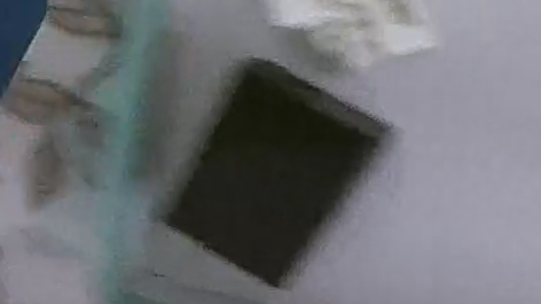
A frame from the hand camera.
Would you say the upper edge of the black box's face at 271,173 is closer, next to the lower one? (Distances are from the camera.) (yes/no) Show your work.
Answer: Normal (right, down, forward): [-0.23, 0.21, -0.95]
Result: yes
